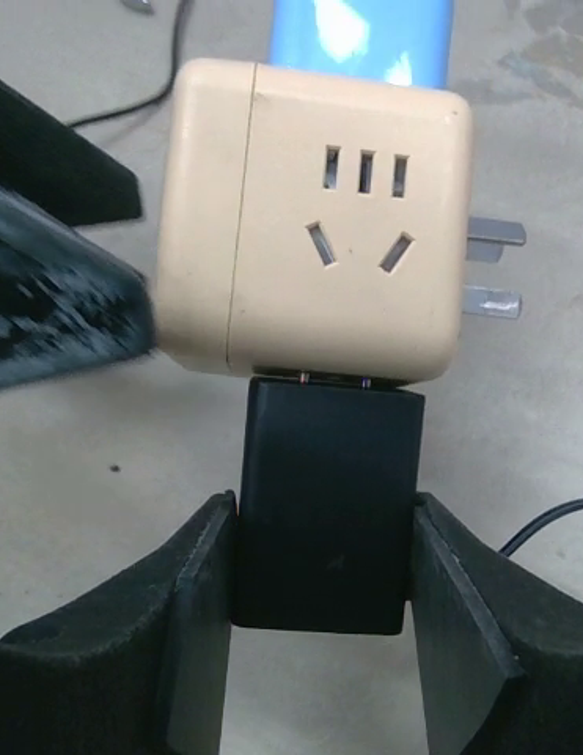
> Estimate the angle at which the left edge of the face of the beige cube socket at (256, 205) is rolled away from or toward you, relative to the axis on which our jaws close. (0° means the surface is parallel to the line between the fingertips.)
toward by 5 degrees
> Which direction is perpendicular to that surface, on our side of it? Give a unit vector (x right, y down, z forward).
(0.03, -0.03, -1.00)
